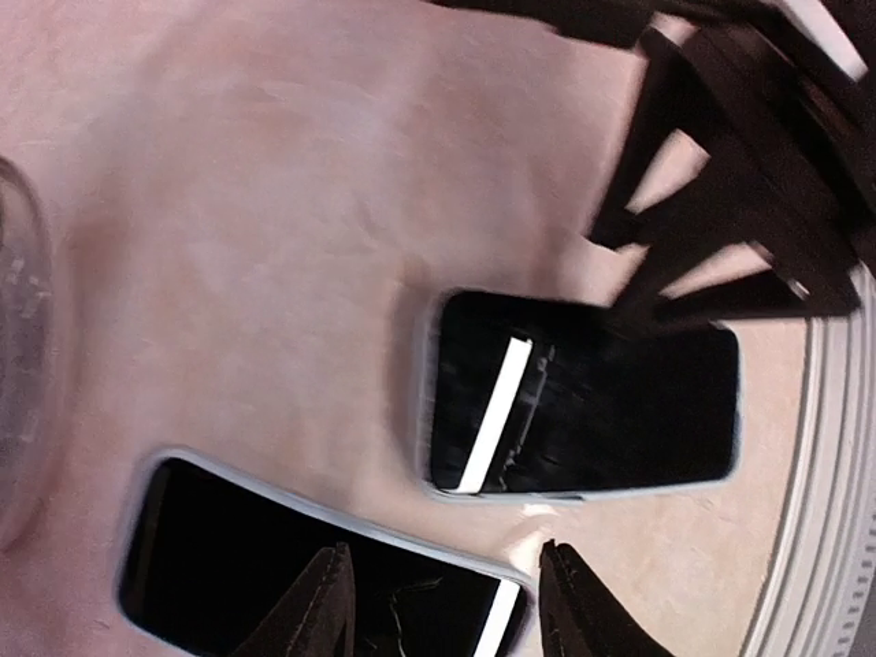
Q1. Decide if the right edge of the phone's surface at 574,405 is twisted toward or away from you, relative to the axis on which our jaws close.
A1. Away.

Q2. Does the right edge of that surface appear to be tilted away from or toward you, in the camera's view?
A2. Away.

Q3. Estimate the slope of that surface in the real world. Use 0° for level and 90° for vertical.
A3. 1 degree.

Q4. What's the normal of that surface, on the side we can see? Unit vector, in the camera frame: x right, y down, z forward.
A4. x=0.19, y=-0.16, z=-0.97

